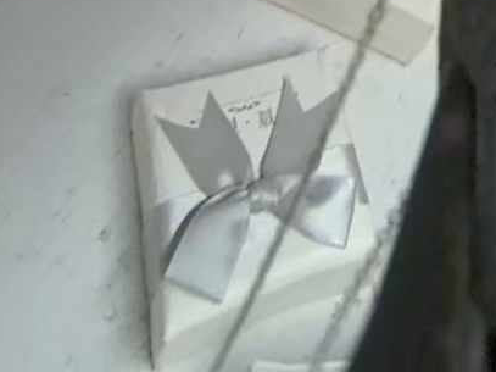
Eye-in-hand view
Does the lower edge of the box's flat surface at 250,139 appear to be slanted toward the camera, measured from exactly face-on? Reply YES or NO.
YES
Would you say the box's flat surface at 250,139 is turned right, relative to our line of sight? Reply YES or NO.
YES
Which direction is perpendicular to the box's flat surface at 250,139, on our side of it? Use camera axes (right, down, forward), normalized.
[0.12, -0.44, -0.89]
